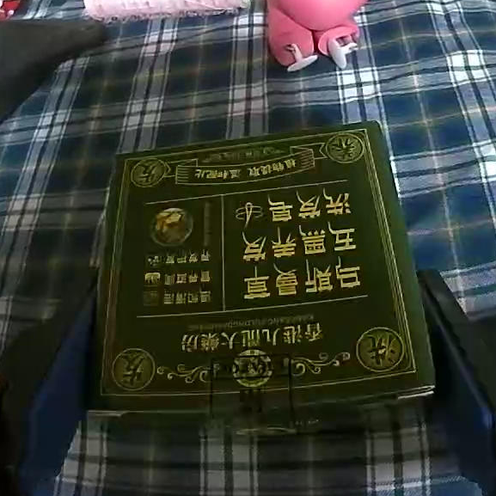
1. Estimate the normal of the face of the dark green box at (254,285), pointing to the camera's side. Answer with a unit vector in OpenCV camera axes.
[-0.14, -0.49, -0.86]
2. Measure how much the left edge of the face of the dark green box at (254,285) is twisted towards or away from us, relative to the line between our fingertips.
8° away
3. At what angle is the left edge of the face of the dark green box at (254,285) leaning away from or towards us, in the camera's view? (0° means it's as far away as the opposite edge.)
8° away
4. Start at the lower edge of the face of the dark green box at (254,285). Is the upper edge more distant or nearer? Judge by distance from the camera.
More distant
